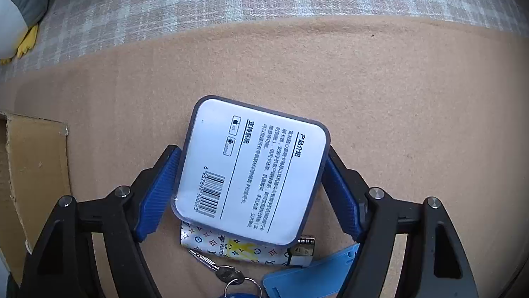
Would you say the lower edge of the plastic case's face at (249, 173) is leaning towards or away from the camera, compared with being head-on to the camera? Away from the camera
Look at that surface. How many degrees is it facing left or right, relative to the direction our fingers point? Left by 7°
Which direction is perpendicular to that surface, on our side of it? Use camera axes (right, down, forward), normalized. (-0.03, 0.08, -1.00)
